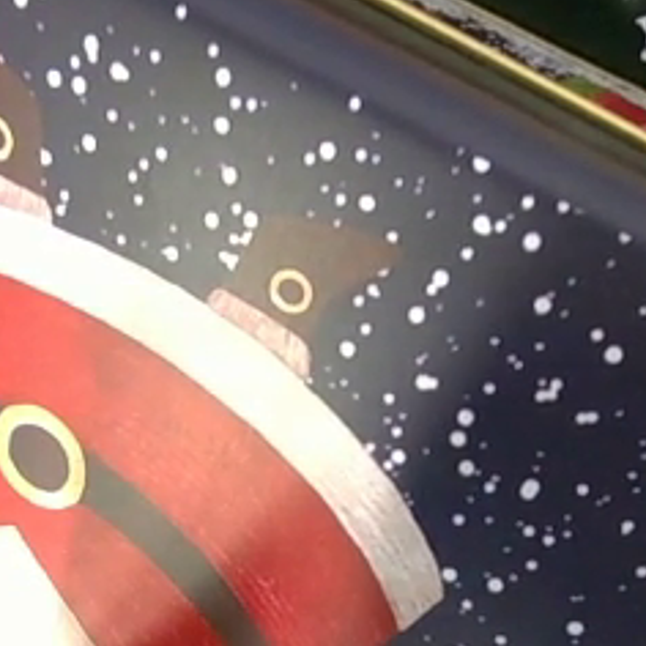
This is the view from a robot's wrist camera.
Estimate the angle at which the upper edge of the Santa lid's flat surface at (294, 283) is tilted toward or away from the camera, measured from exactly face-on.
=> 11 deg toward
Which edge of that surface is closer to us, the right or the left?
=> Right
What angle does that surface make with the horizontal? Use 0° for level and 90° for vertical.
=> 2 deg
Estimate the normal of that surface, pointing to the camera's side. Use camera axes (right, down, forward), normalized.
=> [-0.41, 0.20, -0.89]
